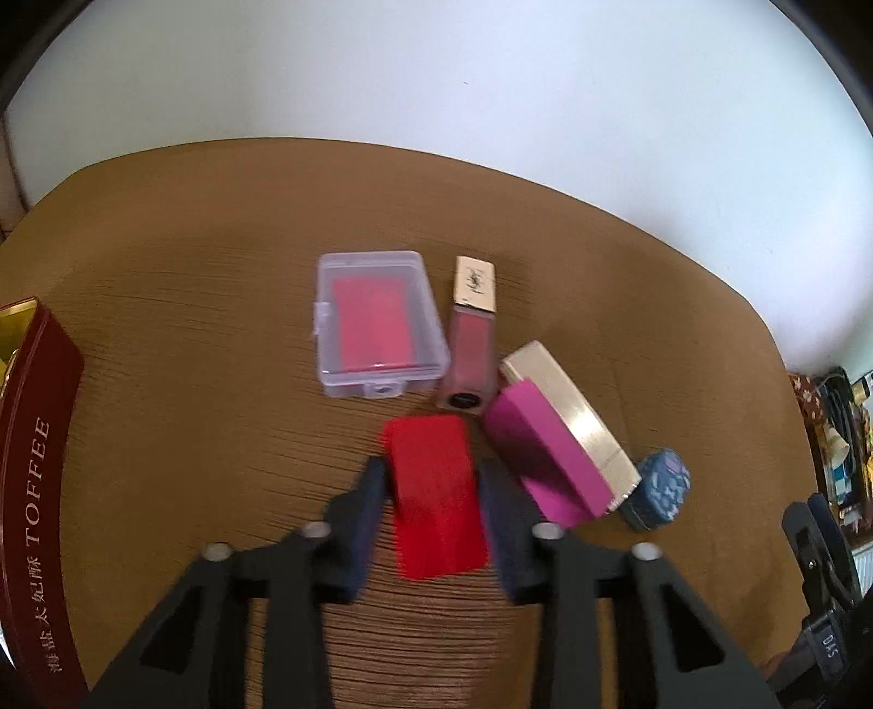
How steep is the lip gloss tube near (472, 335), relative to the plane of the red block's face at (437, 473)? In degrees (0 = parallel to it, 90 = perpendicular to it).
0°
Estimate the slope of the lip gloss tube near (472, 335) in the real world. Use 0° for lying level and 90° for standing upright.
3°
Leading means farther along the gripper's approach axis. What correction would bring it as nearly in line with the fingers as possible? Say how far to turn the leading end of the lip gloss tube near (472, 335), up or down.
Turn it down by 47°
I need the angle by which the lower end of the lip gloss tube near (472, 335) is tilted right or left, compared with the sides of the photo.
Left by 3°
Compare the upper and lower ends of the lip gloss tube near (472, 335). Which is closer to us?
Lower
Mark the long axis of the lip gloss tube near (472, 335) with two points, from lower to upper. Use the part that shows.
(468, 413) and (476, 257)
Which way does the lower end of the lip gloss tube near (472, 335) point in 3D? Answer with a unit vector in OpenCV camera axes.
[-0.10, 0.86, -0.51]
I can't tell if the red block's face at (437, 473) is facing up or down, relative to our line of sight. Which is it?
Up
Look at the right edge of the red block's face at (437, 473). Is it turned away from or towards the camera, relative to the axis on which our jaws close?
Away
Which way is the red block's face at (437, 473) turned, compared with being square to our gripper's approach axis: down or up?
Up
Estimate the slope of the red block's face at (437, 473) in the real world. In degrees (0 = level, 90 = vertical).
4°
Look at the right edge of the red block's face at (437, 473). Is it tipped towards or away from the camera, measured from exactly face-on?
Away
